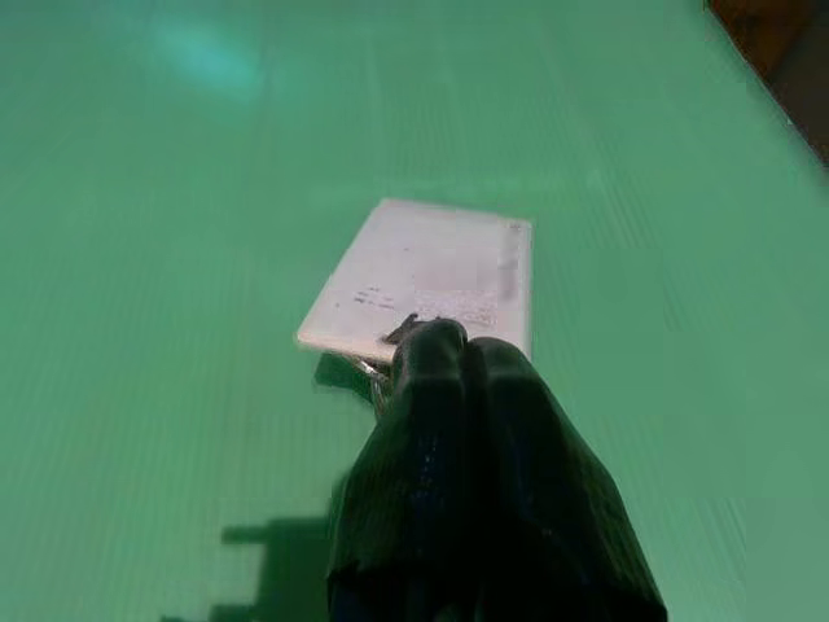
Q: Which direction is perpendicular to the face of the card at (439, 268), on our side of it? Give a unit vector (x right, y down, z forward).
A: [0.03, -0.65, -0.76]
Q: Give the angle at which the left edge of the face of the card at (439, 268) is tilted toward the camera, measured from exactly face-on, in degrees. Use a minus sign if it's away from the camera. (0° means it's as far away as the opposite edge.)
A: 5
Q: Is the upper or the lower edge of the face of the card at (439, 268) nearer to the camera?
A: The lower edge
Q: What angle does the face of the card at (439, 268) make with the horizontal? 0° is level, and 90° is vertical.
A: 10°
